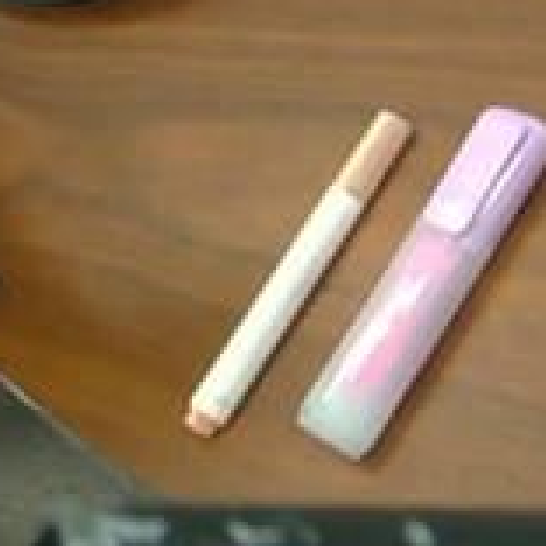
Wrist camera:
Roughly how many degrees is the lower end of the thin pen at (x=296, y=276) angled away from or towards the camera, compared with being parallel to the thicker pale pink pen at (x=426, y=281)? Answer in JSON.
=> {"direction": "towards", "degrees": 2}
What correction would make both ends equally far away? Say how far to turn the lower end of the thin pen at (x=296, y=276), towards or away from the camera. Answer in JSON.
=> {"turn": "away", "degrees": 4}
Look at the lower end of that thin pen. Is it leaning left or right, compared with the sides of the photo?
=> Left.
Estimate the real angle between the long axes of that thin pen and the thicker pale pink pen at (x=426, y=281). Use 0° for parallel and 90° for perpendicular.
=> 2°.
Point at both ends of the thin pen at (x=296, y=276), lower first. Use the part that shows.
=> (x=196, y=432) and (x=397, y=117)
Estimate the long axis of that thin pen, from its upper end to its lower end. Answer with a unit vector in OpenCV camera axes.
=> [-0.53, 0.85, -0.06]
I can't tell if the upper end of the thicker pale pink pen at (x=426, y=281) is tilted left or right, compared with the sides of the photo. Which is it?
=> Right.
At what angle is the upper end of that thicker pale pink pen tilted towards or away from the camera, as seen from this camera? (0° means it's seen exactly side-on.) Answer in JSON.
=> {"direction": "away", "degrees": 4}
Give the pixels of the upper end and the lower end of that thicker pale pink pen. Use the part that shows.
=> (x=529, y=113) and (x=325, y=444)
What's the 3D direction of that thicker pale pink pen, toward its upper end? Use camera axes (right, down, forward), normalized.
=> [0.51, -0.86, 0.03]
